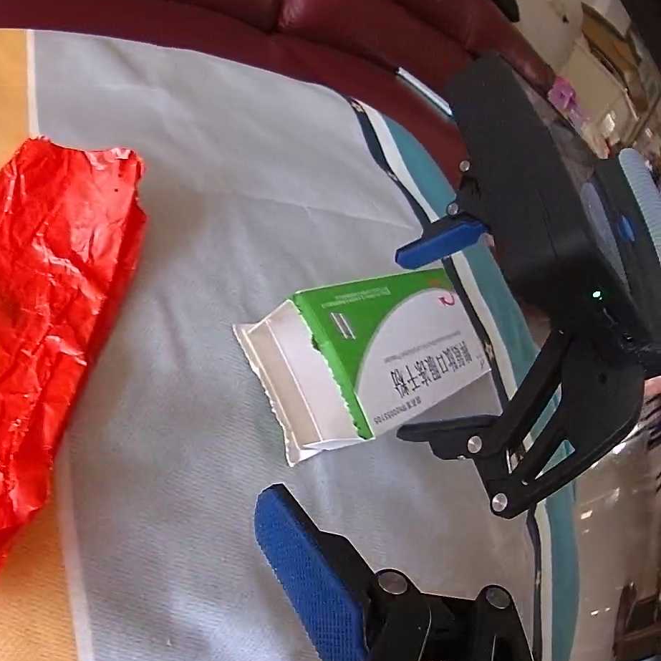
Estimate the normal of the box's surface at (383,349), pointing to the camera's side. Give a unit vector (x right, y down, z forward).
[0.57, -0.50, -0.65]
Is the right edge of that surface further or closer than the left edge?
Further
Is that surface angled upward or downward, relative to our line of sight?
Upward
